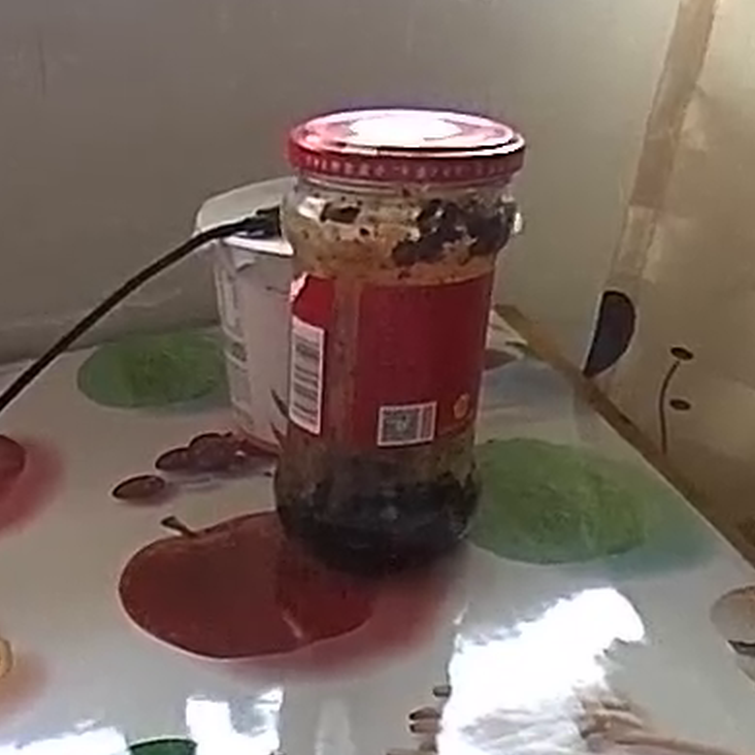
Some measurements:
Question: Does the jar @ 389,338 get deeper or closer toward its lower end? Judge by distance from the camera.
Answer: deeper

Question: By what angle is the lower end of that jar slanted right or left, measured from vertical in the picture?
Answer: left by 1°

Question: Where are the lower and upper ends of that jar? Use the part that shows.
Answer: 388,571 and 400,109

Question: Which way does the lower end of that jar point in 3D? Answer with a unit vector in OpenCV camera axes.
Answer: (0.01, 0.93, 0.38)

